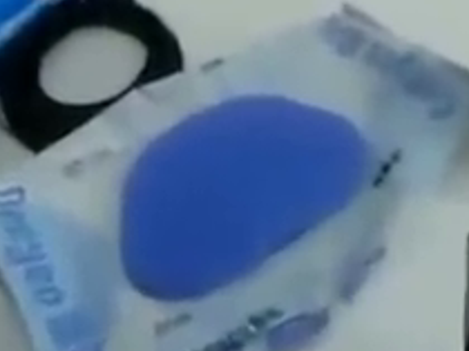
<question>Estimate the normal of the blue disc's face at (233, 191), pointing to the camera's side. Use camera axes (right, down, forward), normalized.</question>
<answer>[-0.07, -0.48, -0.87]</answer>
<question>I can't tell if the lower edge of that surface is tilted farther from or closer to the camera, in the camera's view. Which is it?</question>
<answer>Closer to the camera.</answer>
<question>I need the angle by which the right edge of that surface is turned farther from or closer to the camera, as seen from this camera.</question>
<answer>4° closer to the camera.</answer>
